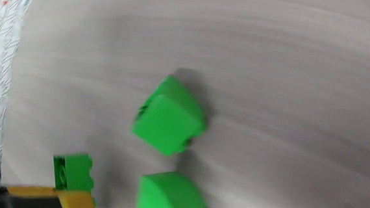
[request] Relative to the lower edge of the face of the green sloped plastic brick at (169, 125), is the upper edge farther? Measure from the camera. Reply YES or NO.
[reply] NO
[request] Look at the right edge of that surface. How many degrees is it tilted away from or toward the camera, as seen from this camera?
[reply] toward by 5 degrees
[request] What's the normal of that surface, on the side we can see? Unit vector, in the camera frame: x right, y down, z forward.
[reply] (-0.03, 0.46, -0.89)
